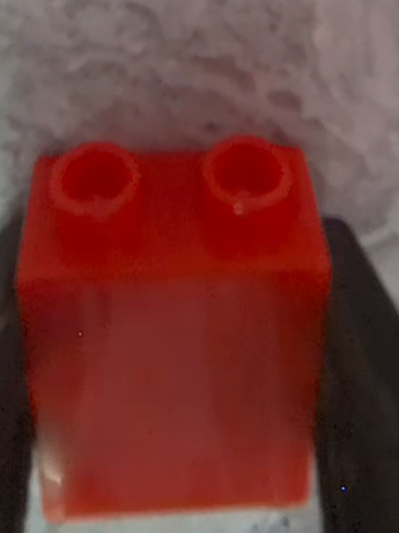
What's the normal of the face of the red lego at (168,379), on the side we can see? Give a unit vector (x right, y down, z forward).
[0.06, 0.73, -0.68]

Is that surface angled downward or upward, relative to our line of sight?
Down

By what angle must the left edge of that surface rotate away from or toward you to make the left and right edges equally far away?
Turn it away from me by 3°

